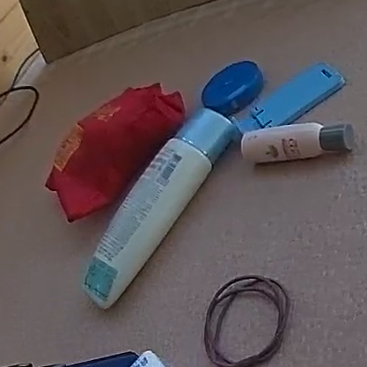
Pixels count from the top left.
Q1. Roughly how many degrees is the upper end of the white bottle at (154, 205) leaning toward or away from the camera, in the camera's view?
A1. Away from the camera by 7 deg

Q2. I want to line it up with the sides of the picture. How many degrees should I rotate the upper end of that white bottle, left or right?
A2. Turn it left by 34 deg

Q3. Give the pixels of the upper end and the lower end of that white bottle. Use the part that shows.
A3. (222, 113) and (94, 302)

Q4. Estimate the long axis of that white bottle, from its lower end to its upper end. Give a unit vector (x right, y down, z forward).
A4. [0.60, -0.78, 0.18]

